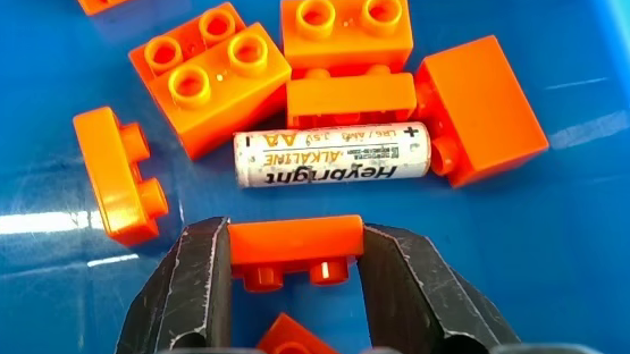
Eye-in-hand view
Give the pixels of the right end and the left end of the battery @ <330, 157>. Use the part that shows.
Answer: <430, 150> and <235, 163>
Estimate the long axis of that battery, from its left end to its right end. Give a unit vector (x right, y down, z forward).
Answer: x=0.98, y=-0.06, z=0.19
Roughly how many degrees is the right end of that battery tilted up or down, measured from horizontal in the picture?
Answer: Up by 4°.
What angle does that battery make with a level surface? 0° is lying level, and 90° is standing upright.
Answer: 3°.
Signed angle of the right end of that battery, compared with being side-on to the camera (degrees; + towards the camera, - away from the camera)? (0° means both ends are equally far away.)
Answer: -13
